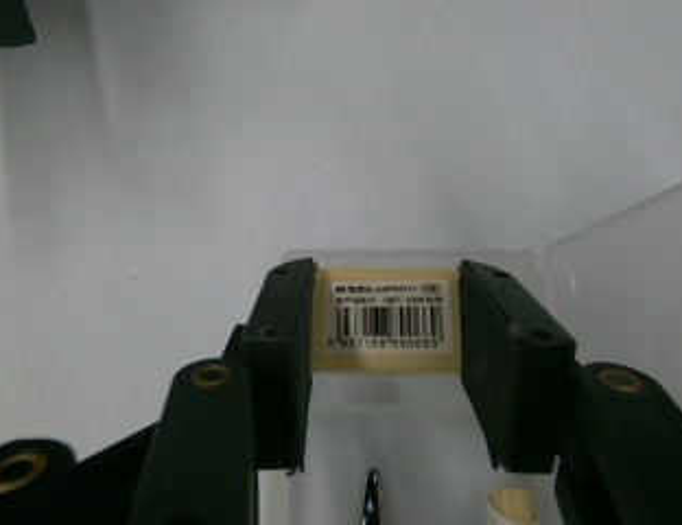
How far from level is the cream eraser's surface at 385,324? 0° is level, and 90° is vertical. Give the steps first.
Normal (right, down, forward): x=-0.06, y=-0.27, z=-0.96
Up: x=-0.05, y=-0.36, z=-0.93
Result: 5°

